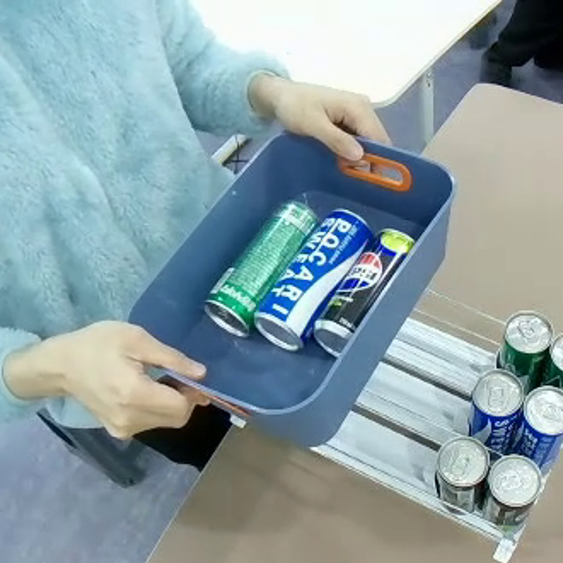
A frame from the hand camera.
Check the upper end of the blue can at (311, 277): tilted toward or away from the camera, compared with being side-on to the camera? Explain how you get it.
Ends: upper (356, 215); lower (268, 340)
Axis, lower to upper (right, down, forward): (0.55, -0.77, 0.32)
Result: Away.
